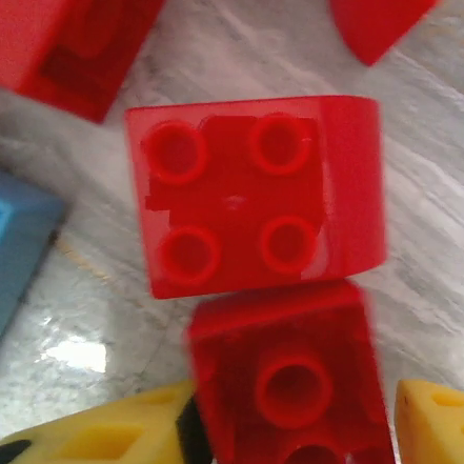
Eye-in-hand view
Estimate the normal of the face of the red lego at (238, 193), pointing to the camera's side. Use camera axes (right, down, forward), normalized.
[-0.02, 0.13, -0.99]
